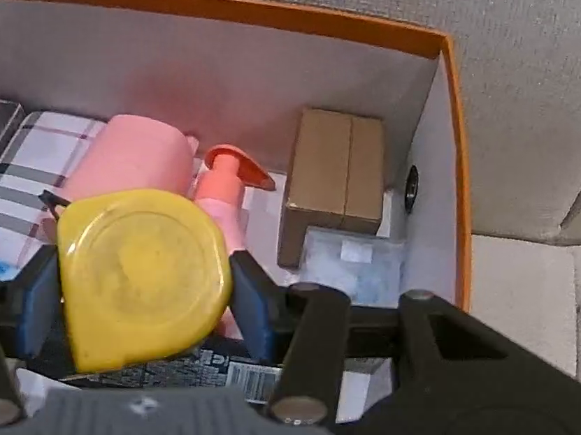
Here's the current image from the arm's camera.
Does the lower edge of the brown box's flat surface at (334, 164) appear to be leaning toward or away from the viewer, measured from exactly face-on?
Toward the viewer
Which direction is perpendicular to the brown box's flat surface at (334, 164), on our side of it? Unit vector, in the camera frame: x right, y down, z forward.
[0.06, -0.48, -0.87]
